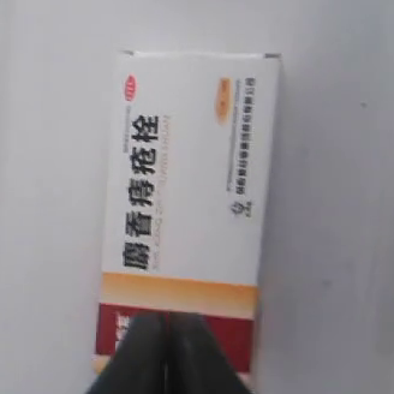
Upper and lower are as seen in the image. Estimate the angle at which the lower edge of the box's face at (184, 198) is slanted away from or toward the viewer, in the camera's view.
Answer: 2 degrees away.
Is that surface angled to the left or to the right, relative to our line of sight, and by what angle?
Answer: 10 degrees left.
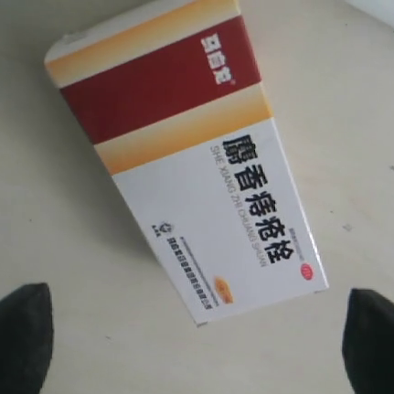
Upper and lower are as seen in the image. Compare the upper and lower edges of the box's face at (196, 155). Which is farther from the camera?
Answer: Lower.
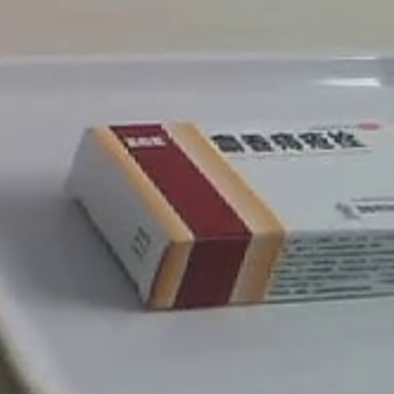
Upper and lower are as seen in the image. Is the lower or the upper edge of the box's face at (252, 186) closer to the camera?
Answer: Lower.
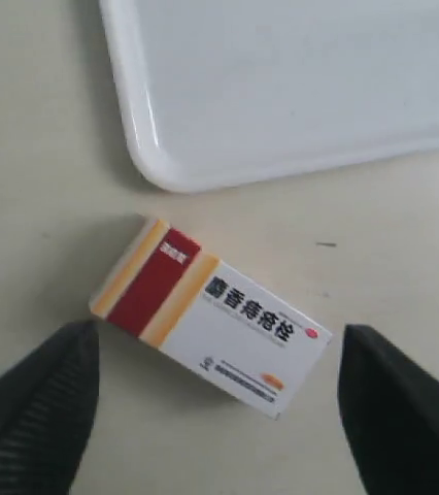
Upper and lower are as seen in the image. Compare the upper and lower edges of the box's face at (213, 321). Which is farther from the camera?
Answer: Lower.
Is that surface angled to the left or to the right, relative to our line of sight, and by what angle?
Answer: 12 degrees right.
